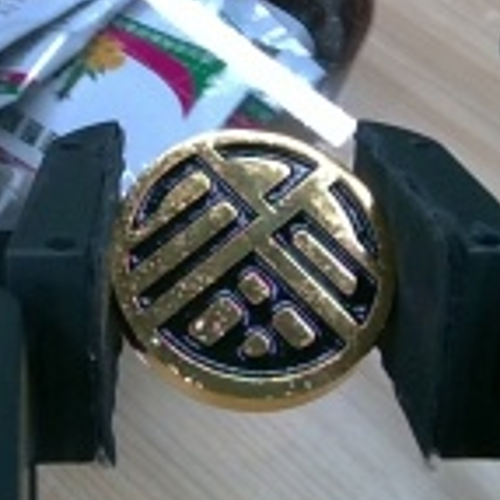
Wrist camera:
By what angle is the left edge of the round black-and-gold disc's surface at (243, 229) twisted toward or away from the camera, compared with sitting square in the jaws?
0 degrees
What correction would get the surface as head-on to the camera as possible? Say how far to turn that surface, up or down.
Turn it 27 degrees down
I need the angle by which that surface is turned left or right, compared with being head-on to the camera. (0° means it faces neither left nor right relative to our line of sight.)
5 degrees right
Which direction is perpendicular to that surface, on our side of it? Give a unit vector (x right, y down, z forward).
[0.09, -0.42, -0.90]
